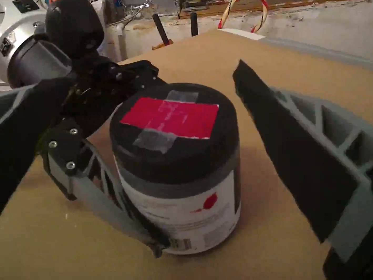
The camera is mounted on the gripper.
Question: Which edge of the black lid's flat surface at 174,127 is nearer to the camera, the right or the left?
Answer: Right

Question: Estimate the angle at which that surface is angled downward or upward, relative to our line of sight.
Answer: 48° up

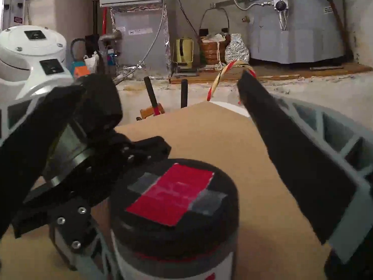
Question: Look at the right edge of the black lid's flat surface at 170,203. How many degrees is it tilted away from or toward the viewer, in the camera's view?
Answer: 4° toward

